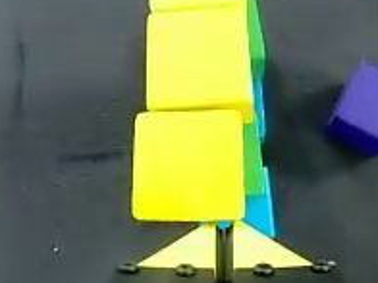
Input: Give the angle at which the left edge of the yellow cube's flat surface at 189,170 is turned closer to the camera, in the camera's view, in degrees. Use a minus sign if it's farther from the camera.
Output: -8
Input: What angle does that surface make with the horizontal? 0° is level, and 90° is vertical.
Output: 1°
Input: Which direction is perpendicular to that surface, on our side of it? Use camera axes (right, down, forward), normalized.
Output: [-0.14, -0.19, -0.97]
